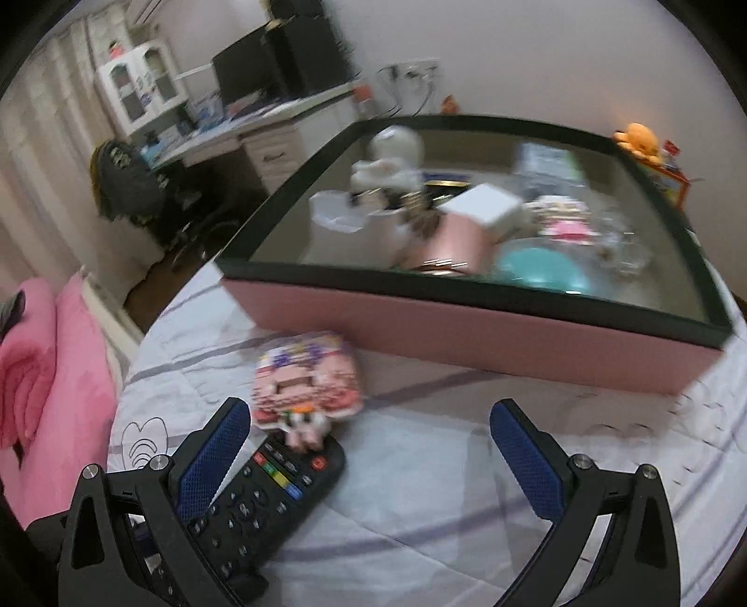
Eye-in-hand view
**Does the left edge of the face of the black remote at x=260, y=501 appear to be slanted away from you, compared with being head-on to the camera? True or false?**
true

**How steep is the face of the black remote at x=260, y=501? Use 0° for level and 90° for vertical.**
5°

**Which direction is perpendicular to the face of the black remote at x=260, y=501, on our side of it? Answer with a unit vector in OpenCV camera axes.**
(-0.11, -0.66, -0.75)

